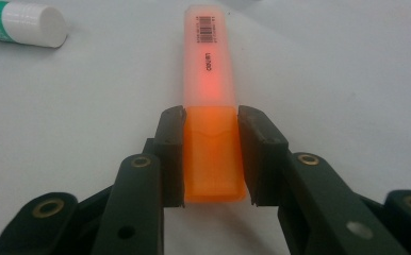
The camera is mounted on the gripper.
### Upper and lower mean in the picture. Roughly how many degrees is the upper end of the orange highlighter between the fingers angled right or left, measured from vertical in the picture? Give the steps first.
Ends: upper (x=204, y=4); lower (x=213, y=202)
Result: 3 deg left.

